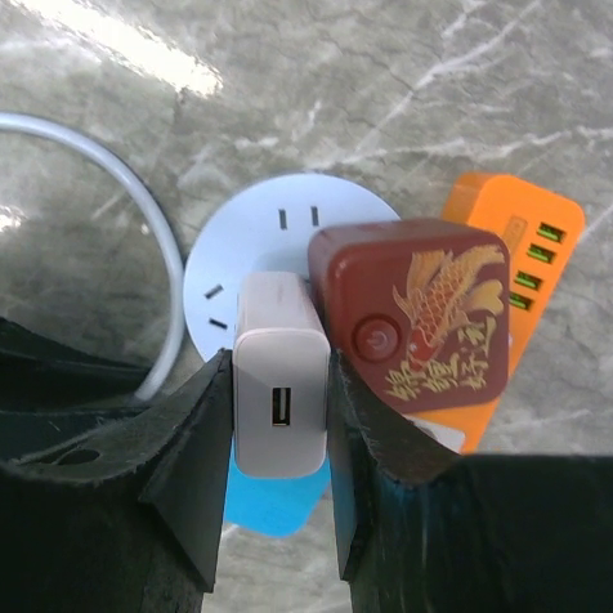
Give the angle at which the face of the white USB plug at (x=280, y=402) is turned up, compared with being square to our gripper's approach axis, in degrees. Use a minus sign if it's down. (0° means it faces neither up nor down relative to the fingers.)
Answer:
36
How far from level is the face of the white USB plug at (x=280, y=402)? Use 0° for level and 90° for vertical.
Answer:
1°
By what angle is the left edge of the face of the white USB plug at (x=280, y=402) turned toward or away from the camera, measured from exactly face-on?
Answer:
toward the camera by 4°
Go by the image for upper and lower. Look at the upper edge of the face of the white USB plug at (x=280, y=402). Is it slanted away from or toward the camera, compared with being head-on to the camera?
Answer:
toward the camera
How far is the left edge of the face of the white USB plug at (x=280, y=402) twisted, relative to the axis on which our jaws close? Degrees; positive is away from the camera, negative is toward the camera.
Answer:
-6
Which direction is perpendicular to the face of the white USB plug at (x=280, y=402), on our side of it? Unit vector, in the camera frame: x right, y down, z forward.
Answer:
[0.12, 0.25, -0.96]
